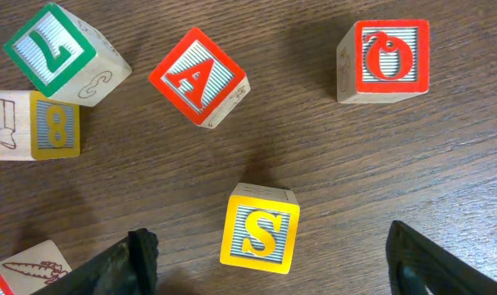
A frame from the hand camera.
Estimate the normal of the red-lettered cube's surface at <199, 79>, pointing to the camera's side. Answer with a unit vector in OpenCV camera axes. x=-0.05, y=0.00, z=-1.00
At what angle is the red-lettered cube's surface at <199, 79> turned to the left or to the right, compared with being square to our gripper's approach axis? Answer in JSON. {"direction": "none", "degrees": 0}
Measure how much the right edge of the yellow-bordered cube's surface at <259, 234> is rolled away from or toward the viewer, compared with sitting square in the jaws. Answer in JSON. {"direction": "toward", "degrees": 2}
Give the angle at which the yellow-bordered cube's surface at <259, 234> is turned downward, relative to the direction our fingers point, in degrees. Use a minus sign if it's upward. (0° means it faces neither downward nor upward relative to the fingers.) -24
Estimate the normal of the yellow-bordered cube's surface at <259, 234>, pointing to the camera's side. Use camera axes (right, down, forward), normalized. x=-0.08, y=0.04, z=-1.00
